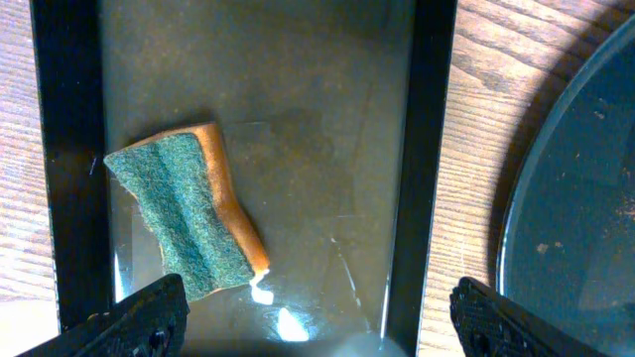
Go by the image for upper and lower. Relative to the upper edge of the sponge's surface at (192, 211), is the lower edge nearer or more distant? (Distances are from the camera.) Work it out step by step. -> Normal (right, down, forward): x=0.12, y=0.15, z=-0.98
Result: More distant.
